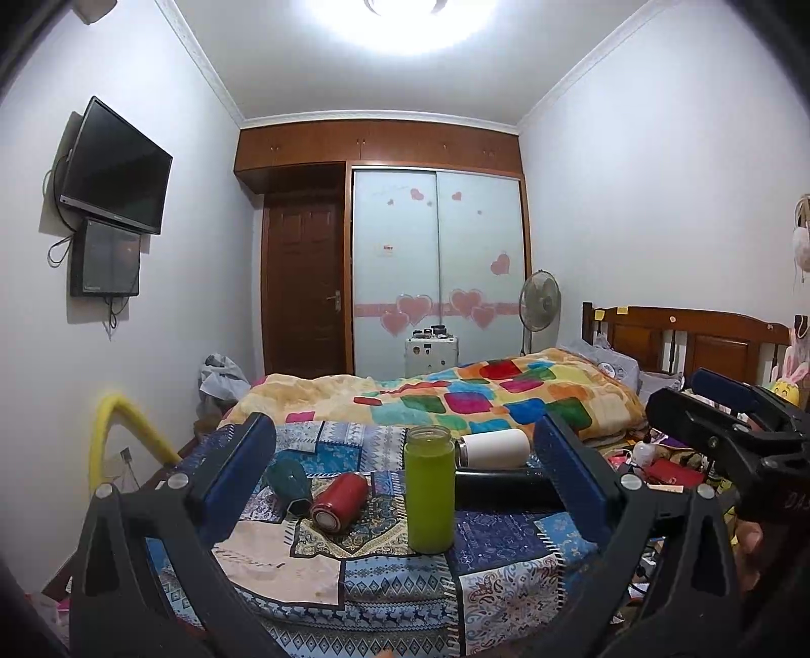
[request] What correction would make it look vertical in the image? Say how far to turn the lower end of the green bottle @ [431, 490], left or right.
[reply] 0 deg
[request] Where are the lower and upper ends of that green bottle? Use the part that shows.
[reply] [430, 554] and [431, 426]
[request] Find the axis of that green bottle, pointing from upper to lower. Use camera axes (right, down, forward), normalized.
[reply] x=0.03, y=1.00, z=0.00
